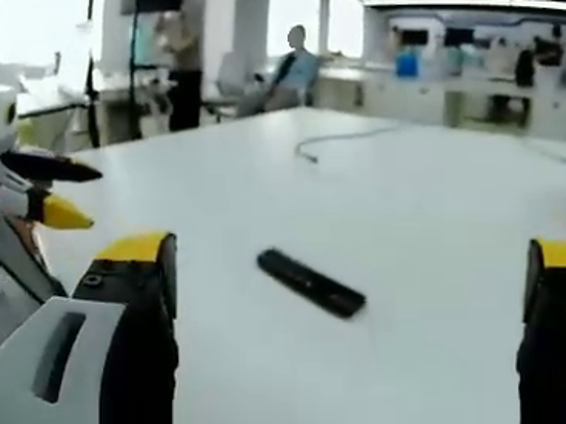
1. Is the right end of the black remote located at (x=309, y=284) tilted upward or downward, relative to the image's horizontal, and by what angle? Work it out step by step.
Ends: right (x=360, y=309); left (x=260, y=255)
Result: down by 28°
